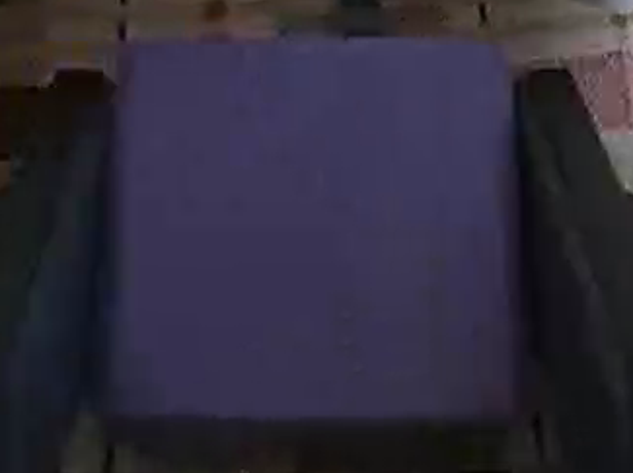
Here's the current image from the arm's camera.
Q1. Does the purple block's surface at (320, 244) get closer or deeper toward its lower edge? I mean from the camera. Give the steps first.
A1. Normal (right, down, forward): [0.00, -0.24, -0.97]
Result: Closer

